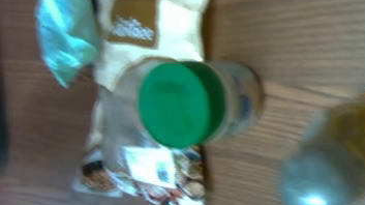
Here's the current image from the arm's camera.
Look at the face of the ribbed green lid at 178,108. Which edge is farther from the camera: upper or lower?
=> Lower.
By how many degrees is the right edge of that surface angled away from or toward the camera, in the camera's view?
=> Toward by 41°.
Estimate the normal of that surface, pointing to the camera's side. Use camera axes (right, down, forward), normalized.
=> (-0.64, 0.11, -0.76)
